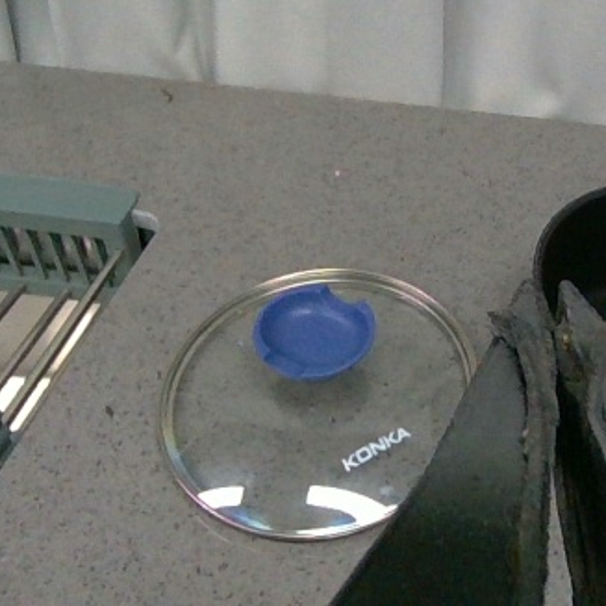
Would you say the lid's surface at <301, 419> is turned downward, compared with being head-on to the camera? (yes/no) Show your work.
Normal (right, down, forward): [-0.09, -0.70, -0.71]
Result: no

